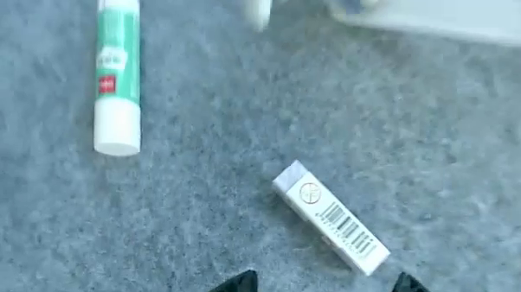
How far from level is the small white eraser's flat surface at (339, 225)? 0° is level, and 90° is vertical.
1 deg
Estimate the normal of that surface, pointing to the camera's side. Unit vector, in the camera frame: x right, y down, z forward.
[-0.02, -0.35, -0.94]
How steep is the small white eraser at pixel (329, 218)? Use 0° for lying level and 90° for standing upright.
0 deg
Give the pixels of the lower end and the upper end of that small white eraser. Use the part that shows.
(378, 267) and (283, 170)
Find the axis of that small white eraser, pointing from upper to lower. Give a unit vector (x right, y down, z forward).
[0.68, 0.68, -0.28]
